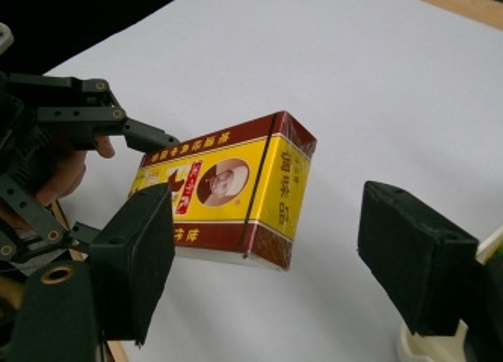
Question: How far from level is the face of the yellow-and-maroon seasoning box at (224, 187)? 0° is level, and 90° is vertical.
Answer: 31°

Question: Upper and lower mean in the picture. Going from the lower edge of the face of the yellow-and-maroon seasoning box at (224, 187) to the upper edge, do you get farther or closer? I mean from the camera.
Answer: farther

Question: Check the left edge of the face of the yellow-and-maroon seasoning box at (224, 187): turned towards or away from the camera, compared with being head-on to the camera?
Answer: away

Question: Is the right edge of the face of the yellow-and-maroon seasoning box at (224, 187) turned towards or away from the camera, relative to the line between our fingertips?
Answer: towards

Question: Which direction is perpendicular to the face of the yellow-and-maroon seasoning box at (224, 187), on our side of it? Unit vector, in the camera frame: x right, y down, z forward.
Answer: (-0.64, -0.41, -0.65)

